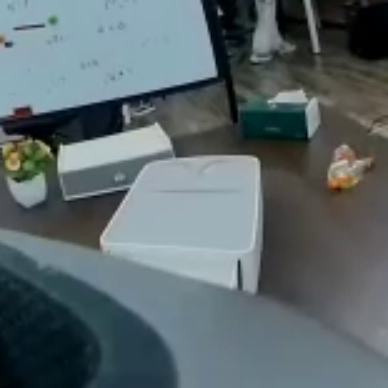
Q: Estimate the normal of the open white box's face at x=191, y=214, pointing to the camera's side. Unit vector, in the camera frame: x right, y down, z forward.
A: [-0.10, -0.85, -0.52]
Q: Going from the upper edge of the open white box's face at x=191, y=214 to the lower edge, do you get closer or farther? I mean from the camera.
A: Closer.
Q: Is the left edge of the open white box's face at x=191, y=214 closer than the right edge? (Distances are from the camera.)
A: No.
